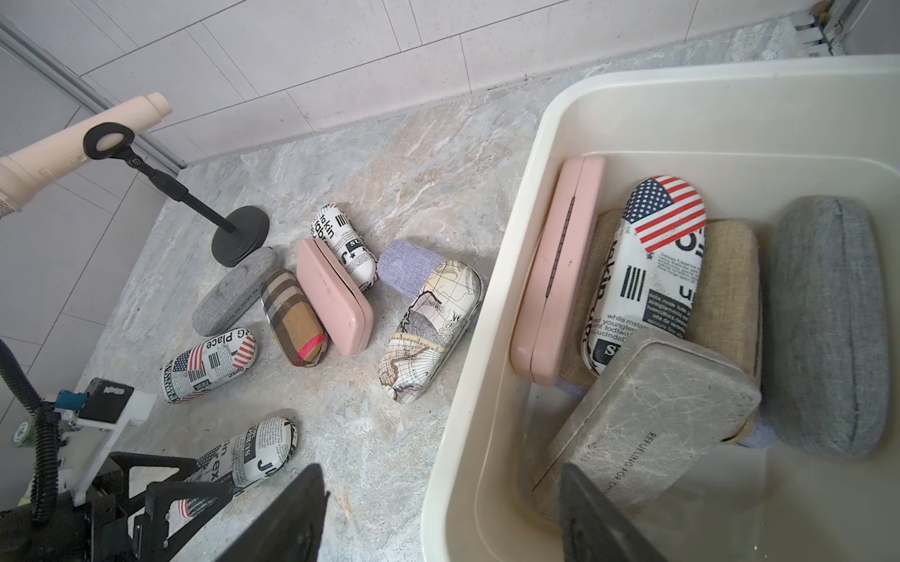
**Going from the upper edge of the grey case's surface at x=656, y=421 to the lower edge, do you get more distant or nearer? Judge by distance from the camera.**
more distant

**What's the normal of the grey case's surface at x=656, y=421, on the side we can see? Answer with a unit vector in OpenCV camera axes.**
[-0.24, 0.30, -0.92]

